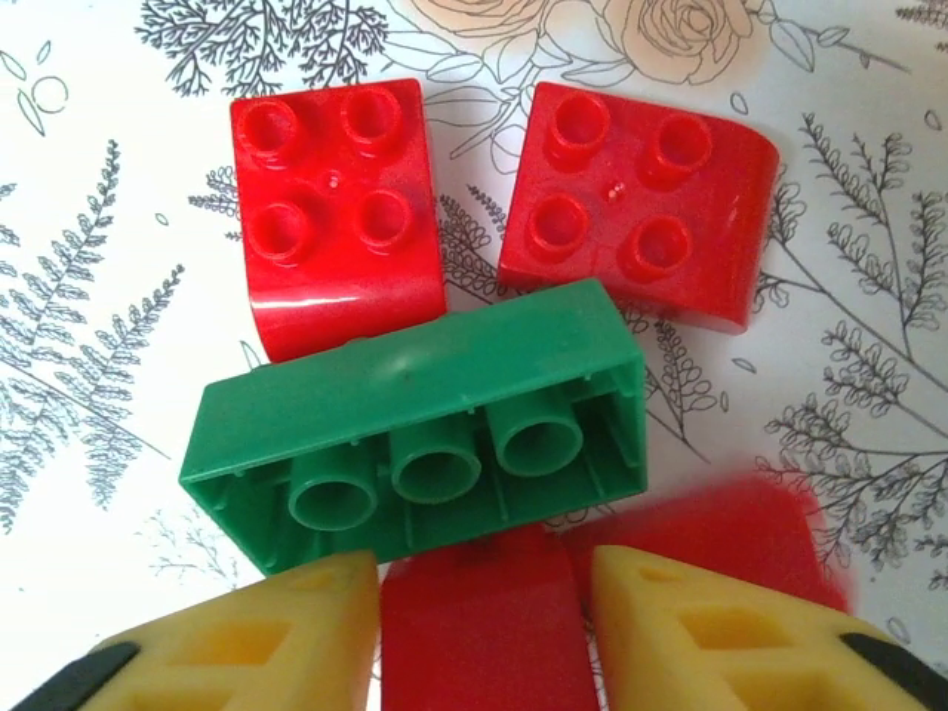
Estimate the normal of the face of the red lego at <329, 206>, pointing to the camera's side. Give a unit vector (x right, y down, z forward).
x=0.01, y=-0.04, z=-1.00

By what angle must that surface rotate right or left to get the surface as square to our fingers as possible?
turn it left by 1°

